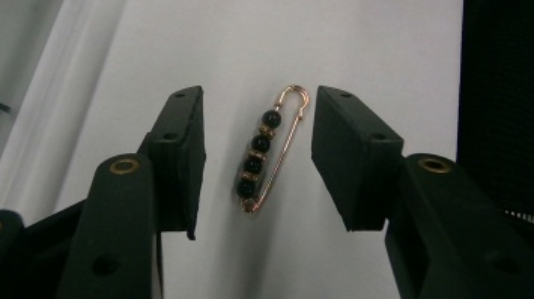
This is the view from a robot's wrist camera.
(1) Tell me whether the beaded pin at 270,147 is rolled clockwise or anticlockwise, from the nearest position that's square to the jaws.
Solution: clockwise
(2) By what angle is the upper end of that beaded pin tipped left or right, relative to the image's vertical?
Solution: 25° right
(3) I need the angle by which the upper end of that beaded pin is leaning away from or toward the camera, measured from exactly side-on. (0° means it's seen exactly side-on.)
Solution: 17° away
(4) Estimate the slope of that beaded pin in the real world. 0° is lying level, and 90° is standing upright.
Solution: 4°
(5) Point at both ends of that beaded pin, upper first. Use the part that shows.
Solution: 298,85 and 241,209
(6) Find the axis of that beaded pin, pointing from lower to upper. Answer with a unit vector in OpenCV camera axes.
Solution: (0.40, -0.87, 0.27)
